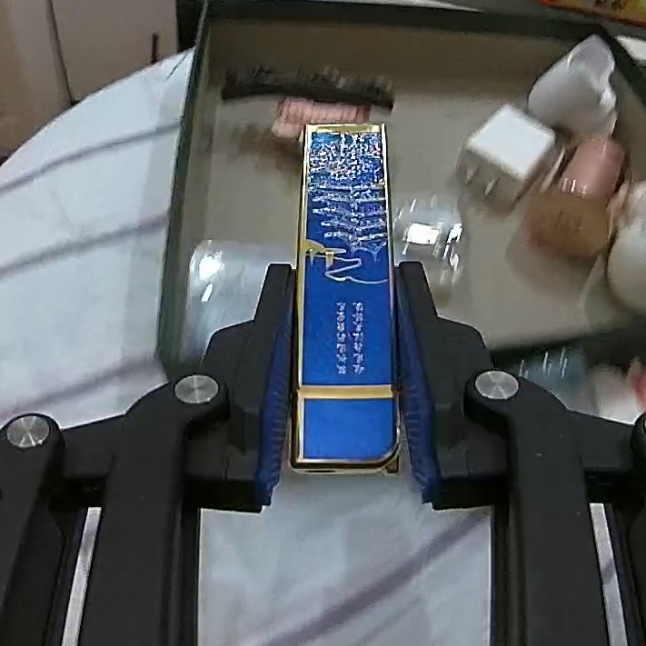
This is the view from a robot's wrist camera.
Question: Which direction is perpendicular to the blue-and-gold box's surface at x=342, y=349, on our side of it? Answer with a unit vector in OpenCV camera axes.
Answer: [-0.07, -0.24, -0.97]

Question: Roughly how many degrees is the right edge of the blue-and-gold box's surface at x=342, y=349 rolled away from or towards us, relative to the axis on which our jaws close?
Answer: towards by 4 degrees

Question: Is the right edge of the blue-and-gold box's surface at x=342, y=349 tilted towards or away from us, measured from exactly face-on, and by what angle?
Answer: towards by 2 degrees

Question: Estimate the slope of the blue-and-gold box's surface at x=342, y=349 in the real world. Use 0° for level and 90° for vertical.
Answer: 17 degrees

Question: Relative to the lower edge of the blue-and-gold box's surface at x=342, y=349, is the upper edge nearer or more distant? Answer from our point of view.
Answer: more distant

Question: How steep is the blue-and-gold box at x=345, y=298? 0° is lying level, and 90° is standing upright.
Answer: 15 degrees

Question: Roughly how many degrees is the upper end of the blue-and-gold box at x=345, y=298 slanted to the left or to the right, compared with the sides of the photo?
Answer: right by 2 degrees

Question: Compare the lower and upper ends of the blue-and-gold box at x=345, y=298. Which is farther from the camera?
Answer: upper

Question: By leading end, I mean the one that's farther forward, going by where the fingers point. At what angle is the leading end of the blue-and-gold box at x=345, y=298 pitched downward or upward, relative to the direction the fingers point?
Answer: up by 42 degrees

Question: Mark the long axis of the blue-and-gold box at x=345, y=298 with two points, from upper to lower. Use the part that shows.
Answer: x=351, y=124 and x=339, y=470

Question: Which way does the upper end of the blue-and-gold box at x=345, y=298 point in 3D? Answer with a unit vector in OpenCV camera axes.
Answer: [0.05, -0.97, 0.23]

